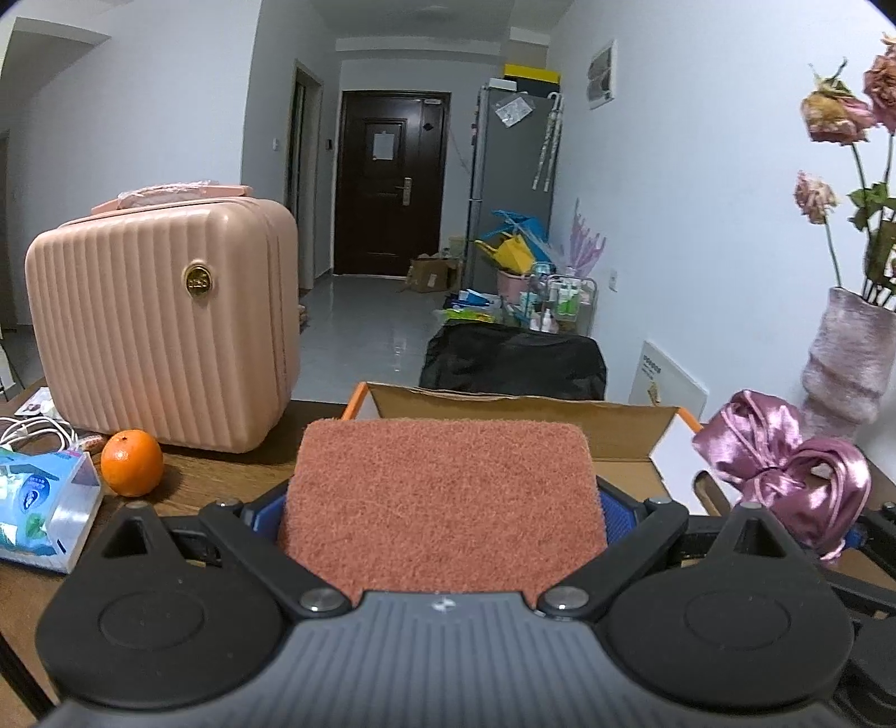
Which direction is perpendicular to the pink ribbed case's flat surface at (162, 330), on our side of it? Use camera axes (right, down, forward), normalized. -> (0.06, 0.39, -0.92)
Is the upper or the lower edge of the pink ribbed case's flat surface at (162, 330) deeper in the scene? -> Lower.
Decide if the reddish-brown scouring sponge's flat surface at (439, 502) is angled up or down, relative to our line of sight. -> Up.
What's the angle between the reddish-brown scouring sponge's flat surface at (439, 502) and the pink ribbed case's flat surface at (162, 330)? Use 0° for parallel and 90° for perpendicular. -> 70 degrees.
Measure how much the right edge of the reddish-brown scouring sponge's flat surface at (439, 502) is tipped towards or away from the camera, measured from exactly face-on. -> 1 degree away.
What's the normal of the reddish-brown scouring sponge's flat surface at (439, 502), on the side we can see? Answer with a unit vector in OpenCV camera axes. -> (0.03, -0.73, -0.68)
